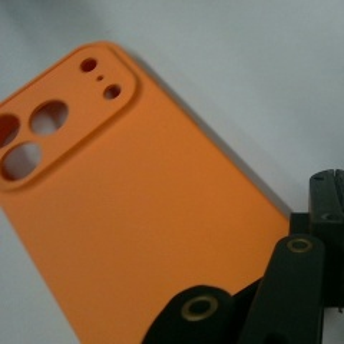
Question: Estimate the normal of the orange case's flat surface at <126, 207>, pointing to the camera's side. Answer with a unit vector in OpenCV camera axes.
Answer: (-0.43, -0.27, -0.86)

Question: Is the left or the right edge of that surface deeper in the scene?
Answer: left

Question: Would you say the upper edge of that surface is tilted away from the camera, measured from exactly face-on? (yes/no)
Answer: yes

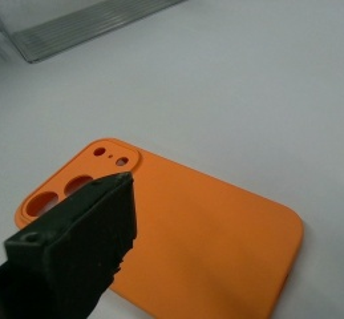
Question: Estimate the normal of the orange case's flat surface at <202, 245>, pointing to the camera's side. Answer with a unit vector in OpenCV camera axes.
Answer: (-0.27, -0.66, -0.71)

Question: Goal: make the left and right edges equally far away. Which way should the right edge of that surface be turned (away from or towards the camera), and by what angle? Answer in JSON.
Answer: {"turn": "away", "degrees": 13}

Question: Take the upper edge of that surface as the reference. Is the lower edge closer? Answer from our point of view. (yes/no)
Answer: yes

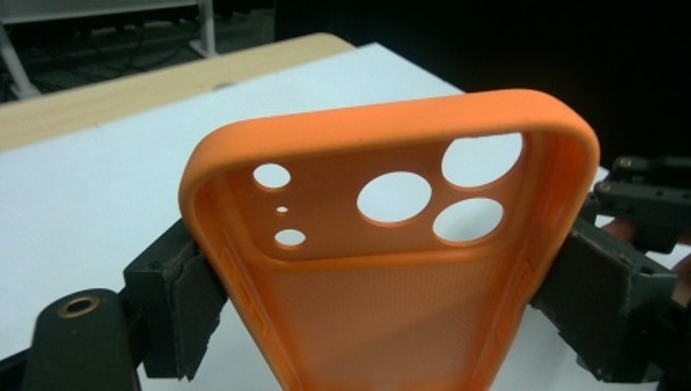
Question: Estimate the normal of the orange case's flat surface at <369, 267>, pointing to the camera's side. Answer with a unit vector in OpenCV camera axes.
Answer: (0.01, 0.58, -0.82)

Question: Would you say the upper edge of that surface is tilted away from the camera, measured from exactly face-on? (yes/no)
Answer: no

